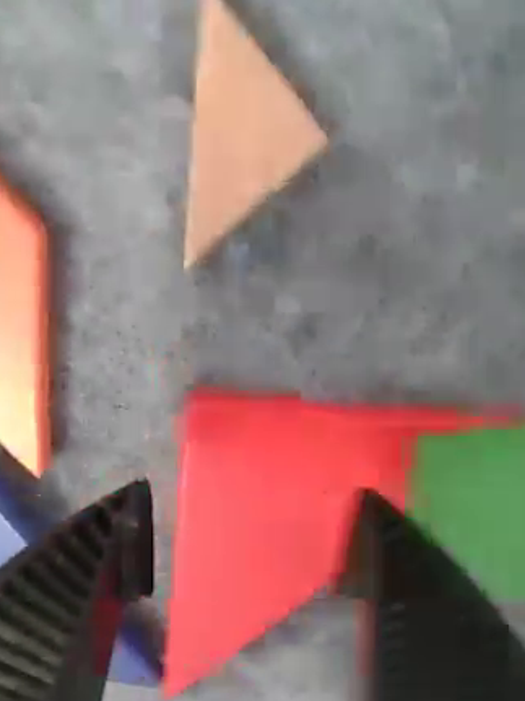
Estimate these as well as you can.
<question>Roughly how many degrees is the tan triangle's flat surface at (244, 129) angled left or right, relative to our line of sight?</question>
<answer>0°.</answer>
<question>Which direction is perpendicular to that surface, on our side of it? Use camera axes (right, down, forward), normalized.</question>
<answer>(0.02, 0.24, -0.97)</answer>
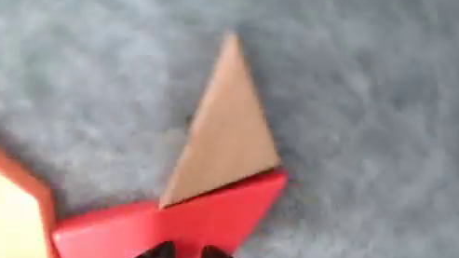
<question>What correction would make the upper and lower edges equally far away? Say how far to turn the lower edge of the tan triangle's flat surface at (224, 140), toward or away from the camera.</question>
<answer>Turn it toward the camera by 23°.</answer>
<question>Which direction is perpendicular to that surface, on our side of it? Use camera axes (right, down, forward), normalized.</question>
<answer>(0.11, 0.37, -0.92)</answer>
